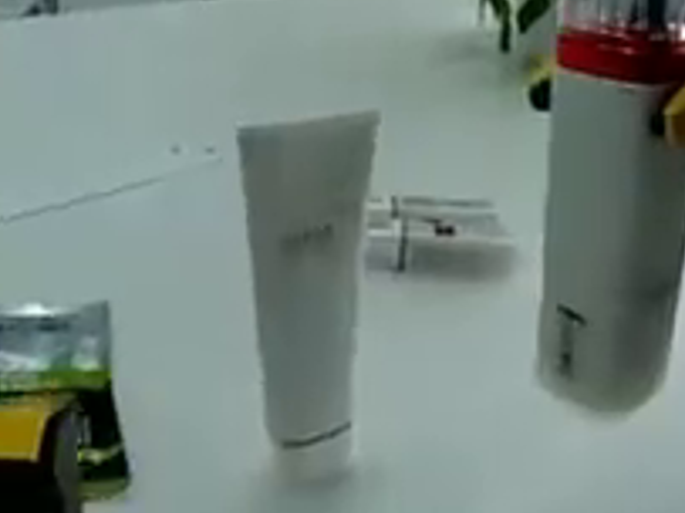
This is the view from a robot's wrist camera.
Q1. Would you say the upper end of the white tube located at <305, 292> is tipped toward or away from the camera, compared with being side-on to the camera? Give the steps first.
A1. Ends: upper <307, 110>; lower <312, 474>
Axis, lower to upper (right, down, forward): [0.03, -0.86, -0.51]
Result: Toward.

